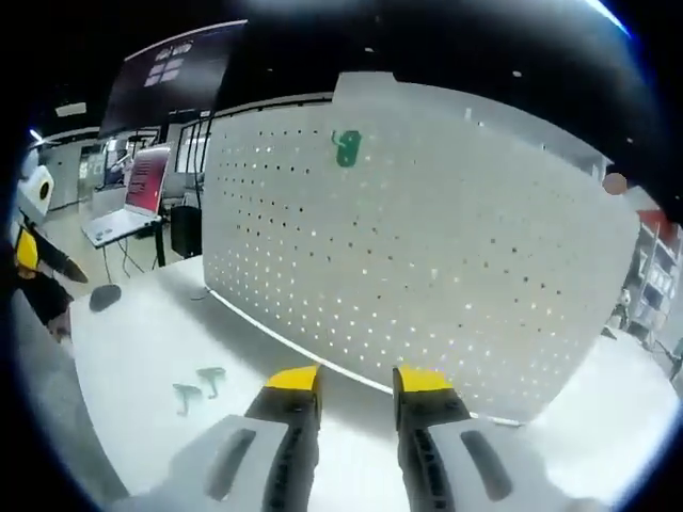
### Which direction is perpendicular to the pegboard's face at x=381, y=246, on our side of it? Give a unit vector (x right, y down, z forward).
[-0.45, 0.22, -0.87]

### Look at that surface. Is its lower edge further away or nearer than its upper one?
further away

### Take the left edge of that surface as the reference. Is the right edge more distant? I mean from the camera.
no

